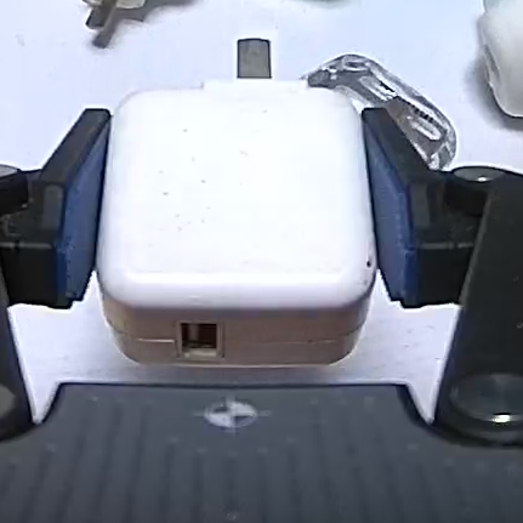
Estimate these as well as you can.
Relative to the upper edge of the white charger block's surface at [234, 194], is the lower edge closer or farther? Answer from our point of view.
Closer
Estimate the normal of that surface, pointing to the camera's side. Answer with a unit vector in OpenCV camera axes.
[0.01, -0.50, -0.86]
